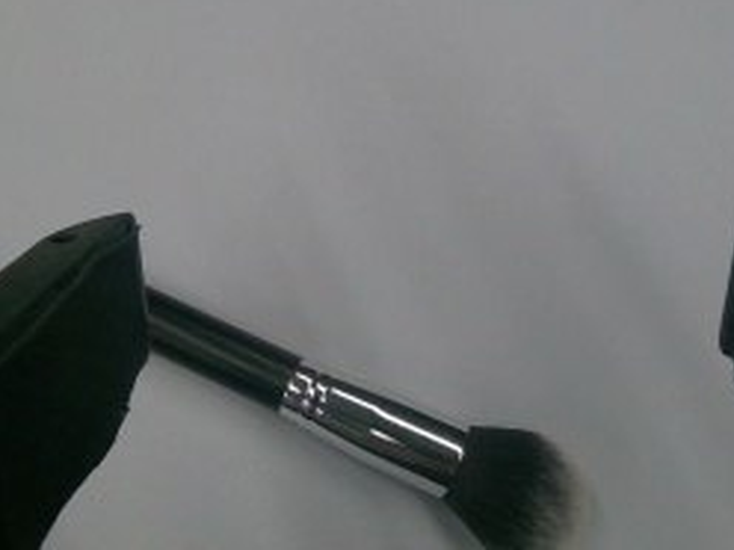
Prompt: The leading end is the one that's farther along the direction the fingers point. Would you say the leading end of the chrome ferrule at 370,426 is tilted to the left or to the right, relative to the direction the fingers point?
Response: To the left

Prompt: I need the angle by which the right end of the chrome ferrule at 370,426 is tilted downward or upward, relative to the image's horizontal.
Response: 26° downward

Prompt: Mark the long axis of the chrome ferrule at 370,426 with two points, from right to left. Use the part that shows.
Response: 457,468 and 287,386

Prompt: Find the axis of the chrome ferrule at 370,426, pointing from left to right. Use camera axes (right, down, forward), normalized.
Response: (0.91, 0.41, -0.11)

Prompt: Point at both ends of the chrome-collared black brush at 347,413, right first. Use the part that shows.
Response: 571,519 and 137,313

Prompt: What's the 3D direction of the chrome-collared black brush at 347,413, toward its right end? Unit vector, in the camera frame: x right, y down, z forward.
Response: (0.91, 0.40, -0.12)

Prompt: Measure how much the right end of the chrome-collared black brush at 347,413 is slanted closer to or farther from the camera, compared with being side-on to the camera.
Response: 4° closer to the camera

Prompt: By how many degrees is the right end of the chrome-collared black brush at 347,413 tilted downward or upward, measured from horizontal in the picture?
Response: 25° downward

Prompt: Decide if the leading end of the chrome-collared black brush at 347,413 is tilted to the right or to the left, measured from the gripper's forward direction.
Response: To the left

